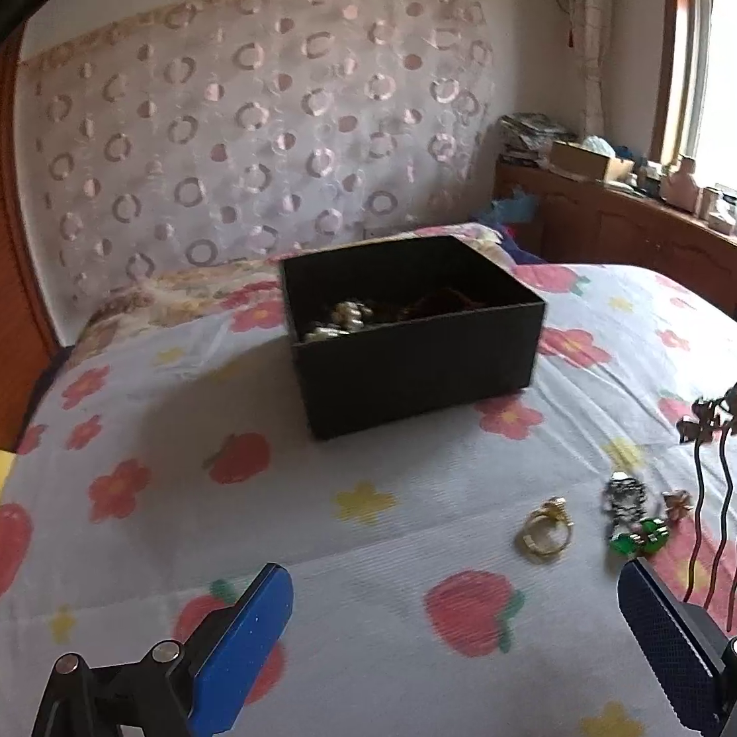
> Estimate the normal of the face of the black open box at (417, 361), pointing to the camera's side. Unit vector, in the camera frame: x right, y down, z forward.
(0.26, 0.54, -0.80)
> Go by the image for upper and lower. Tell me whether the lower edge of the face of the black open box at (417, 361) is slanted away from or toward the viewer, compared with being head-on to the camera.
away from the viewer
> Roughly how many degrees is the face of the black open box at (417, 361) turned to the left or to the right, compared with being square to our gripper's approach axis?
to the right by 28°
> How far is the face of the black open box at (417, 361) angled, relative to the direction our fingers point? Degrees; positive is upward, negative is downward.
-33
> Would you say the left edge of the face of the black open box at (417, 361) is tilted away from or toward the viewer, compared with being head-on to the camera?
toward the viewer
